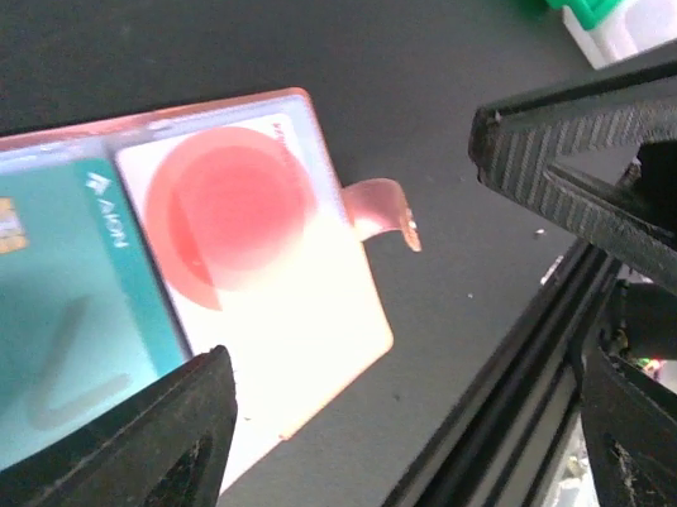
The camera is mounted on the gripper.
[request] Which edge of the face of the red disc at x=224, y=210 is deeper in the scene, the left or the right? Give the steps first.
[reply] Normal (right, down, forward): (0.69, -0.04, -0.72)
Result: Right
